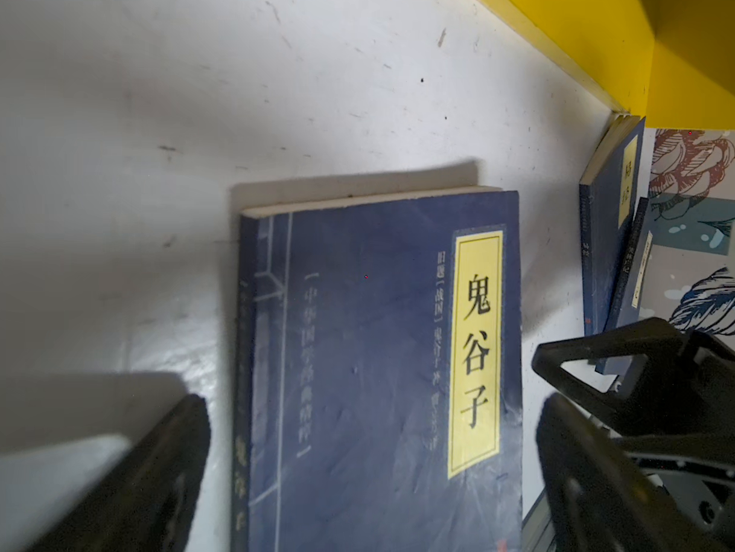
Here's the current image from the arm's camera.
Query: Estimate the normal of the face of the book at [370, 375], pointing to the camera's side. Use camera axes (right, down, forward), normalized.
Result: (0.67, 0.24, -0.71)
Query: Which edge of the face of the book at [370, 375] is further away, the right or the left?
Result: the right edge
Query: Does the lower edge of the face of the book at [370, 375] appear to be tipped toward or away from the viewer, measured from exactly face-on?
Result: away from the viewer
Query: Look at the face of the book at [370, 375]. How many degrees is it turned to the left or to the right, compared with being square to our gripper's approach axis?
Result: 43° to the right
